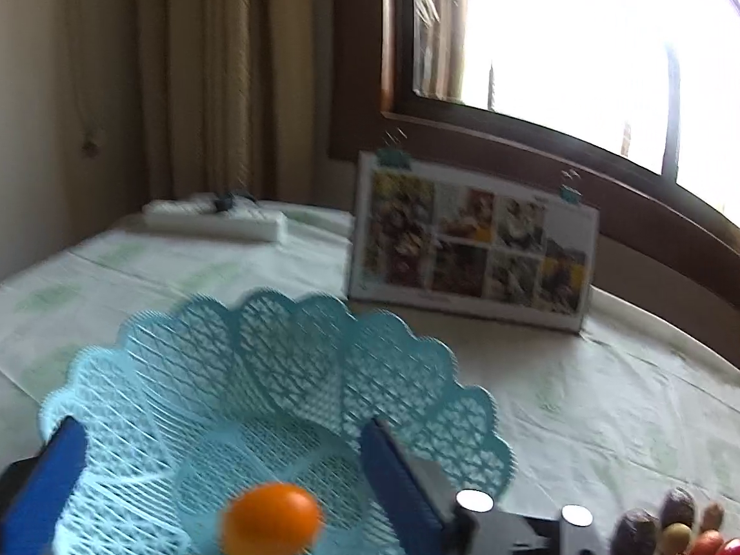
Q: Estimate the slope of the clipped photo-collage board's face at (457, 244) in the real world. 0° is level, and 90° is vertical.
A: 72°
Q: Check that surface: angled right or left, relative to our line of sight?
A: Right
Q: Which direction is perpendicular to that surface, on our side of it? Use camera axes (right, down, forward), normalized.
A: x=0.12, y=0.13, z=-0.98
